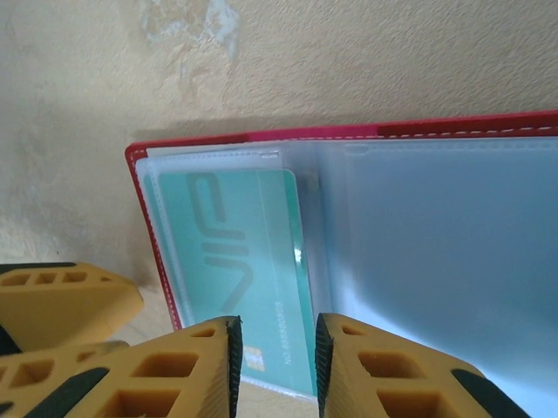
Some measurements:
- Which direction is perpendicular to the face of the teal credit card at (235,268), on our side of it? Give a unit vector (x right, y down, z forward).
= (-0.46, 0.36, -0.81)
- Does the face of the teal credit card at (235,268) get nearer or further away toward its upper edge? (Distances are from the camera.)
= nearer
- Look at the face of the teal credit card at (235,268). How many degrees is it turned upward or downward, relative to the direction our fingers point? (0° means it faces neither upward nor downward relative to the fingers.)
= 3° up
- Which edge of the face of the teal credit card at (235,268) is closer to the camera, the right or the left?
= right
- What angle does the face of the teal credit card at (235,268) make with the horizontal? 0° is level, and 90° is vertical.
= 2°
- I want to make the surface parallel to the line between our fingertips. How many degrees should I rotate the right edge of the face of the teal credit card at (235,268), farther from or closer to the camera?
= turn it 27° farther from the camera
